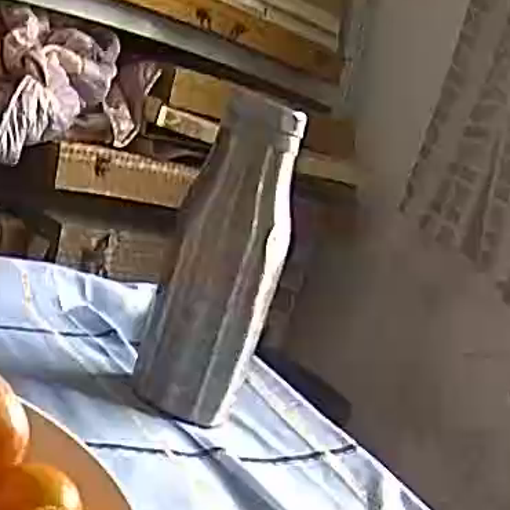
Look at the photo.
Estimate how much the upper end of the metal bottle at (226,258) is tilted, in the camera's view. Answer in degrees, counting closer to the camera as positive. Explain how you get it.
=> Ends: upper (271,97); lower (172,419)
Axis, lower to upper (right, down, forward): [0.34, -0.94, -0.07]
Result: 5
